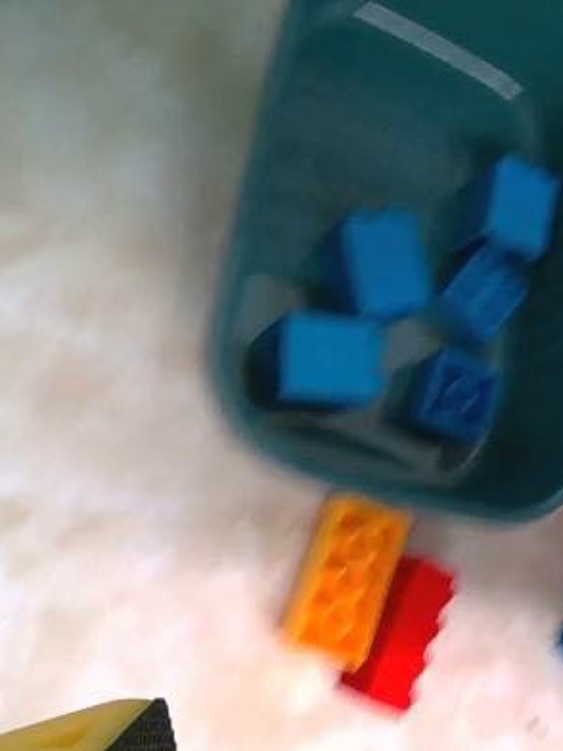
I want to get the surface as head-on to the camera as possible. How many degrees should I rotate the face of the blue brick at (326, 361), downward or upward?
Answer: Turn it 12 degrees downward.
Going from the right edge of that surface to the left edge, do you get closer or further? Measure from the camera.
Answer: Closer.
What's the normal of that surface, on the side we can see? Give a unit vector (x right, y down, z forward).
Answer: [0.30, -0.17, -0.94]
